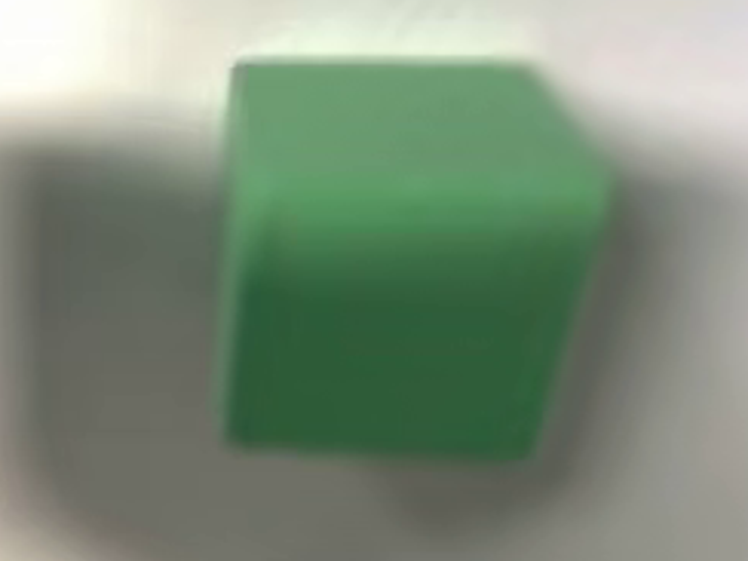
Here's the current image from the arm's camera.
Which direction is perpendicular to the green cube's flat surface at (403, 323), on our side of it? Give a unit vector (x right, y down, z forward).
[0.17, 0.51, -0.85]
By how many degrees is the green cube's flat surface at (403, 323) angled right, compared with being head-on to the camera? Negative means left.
12
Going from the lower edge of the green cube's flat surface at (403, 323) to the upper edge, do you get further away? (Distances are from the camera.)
no
